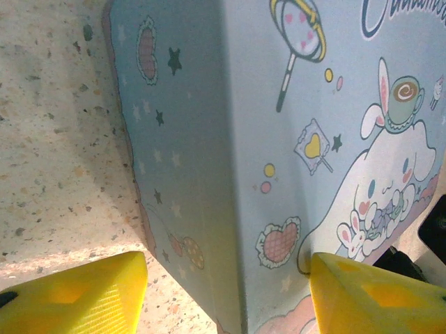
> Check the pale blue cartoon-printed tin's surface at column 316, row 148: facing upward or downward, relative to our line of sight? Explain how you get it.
Normal (right, down, forward): x=0.61, y=0.22, z=-0.76
Result: down
